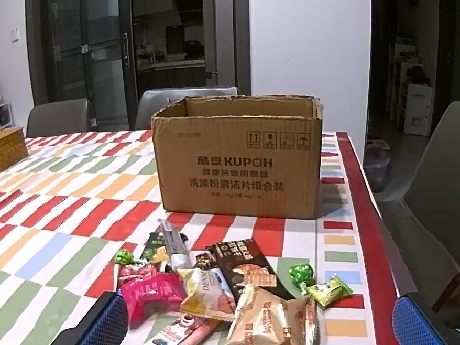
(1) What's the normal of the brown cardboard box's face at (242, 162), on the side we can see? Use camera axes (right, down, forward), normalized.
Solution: (-0.22, 0.43, -0.87)
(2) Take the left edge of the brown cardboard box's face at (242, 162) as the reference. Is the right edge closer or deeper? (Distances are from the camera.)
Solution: closer
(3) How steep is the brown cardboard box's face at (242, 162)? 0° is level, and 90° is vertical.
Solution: 86 deg
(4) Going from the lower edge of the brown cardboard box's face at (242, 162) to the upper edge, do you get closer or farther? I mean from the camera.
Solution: closer
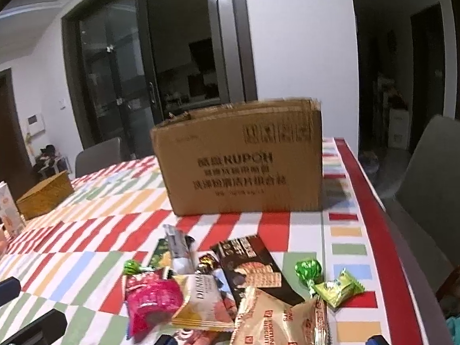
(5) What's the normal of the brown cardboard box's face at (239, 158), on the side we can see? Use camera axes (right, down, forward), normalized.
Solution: (-0.26, 0.41, -0.88)
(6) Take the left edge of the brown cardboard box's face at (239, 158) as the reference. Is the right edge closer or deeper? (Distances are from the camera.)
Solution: closer
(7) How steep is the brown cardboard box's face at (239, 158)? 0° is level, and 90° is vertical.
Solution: 86 deg
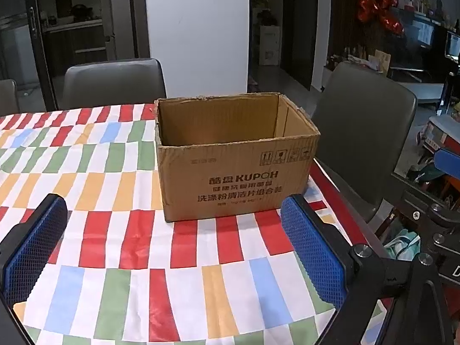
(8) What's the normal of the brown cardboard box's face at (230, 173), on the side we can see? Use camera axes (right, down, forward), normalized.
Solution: (0.22, 0.66, -0.72)
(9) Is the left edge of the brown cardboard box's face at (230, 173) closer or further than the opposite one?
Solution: closer
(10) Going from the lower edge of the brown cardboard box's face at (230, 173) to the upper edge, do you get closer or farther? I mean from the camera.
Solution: closer
